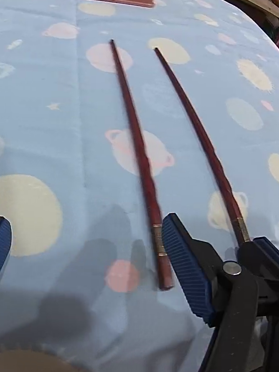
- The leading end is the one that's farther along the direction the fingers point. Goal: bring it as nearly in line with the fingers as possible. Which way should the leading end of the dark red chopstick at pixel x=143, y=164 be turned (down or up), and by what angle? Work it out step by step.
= Ends: upper x=111, y=40; lower x=166, y=290
Axis, lower to upper (right, down, forward): [-0.17, -0.89, 0.43]
Fingers: [-0.21, -0.40, 0.89]
Result: Turn it down by 39°
